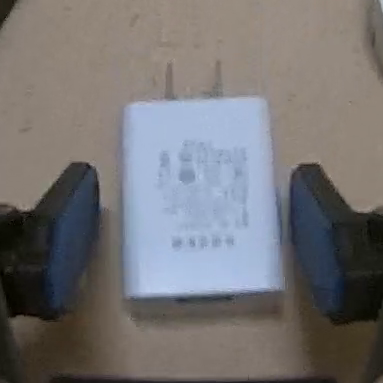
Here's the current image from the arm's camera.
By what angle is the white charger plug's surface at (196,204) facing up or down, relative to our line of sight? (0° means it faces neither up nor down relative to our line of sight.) 19° up
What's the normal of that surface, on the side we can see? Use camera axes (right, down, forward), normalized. (-0.02, -0.34, -0.94)
